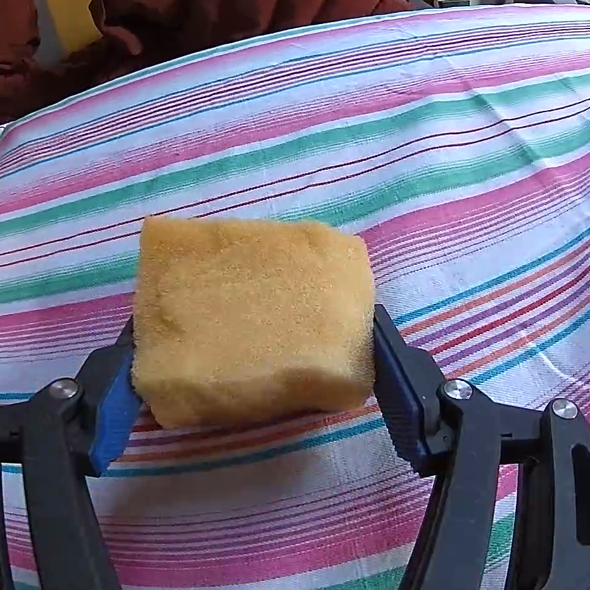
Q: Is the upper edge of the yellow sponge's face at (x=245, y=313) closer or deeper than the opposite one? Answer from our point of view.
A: Deeper.
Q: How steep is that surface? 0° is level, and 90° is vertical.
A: 9 degrees.
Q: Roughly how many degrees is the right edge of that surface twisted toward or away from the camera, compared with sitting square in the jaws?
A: 1 degree toward.
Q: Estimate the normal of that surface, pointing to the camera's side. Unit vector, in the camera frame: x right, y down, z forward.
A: (0.06, -0.51, -0.86)
